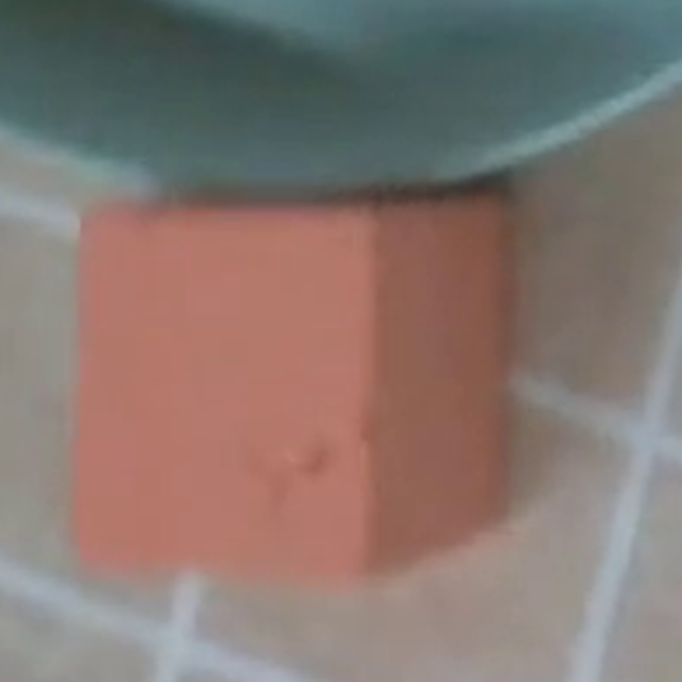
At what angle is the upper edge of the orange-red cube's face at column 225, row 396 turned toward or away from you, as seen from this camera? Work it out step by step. Normal (right, down, forward): x=-0.43, y=0.08, z=-0.90
Result: 6° toward.
